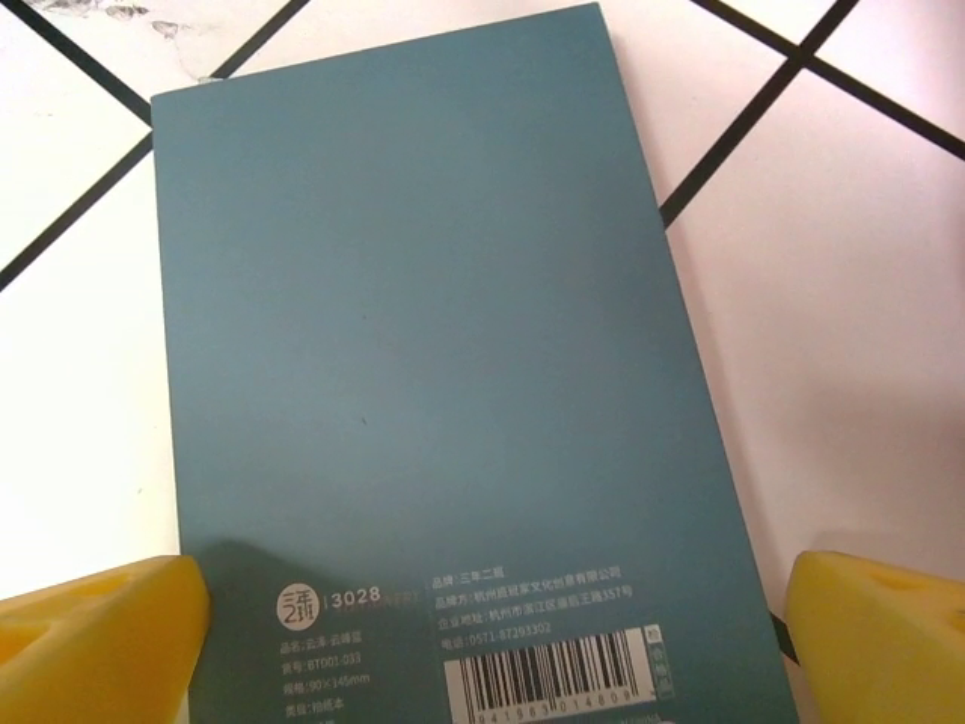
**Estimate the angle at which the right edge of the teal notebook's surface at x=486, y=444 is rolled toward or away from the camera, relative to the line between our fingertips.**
1° toward

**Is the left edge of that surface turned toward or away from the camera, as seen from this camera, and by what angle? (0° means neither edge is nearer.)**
1° away

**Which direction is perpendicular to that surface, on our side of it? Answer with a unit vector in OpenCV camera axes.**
x=-0.03, y=-0.24, z=-0.97

